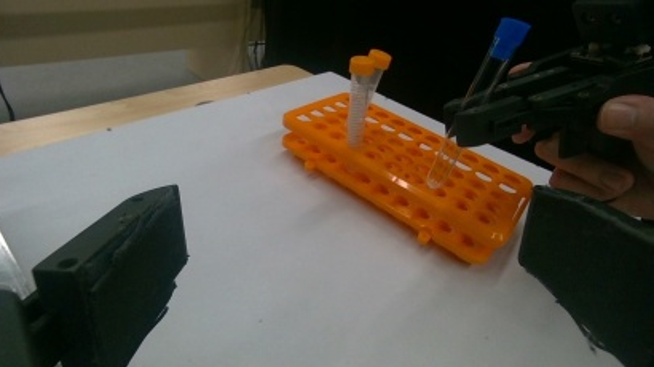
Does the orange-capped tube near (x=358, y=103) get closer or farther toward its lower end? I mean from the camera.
farther
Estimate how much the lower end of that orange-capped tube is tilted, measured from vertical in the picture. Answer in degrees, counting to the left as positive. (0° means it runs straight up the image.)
6
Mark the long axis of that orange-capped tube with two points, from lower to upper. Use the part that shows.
(x=353, y=147) and (x=363, y=56)
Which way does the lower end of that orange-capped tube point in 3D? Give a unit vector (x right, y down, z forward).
(-0.05, 0.80, 0.59)
